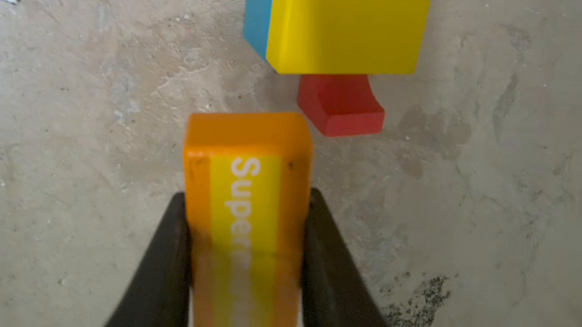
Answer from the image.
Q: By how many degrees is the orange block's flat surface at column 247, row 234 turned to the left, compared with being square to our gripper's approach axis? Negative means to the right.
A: -1
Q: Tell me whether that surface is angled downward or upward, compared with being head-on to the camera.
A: Downward.
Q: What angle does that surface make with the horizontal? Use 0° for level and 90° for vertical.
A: 15 deg.
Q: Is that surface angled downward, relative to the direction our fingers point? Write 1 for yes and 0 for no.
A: 0
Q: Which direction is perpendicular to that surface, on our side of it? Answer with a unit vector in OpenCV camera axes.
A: (0.15, 0.60, -0.79)
